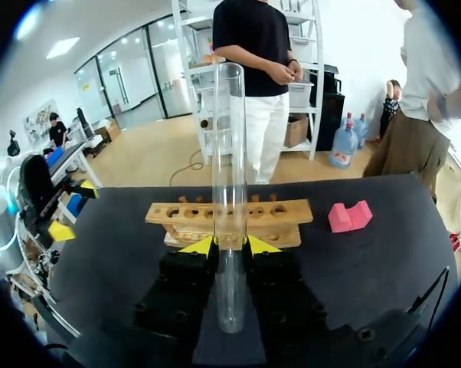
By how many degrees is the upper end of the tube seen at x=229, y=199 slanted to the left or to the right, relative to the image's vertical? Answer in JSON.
{"direction": "left", "degrees": 1}
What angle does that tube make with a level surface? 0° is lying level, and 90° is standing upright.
41 degrees
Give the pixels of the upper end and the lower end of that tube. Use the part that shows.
x=228, y=63 and x=233, y=333
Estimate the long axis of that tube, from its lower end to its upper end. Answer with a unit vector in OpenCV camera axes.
(-0.02, -1.00, 0.08)
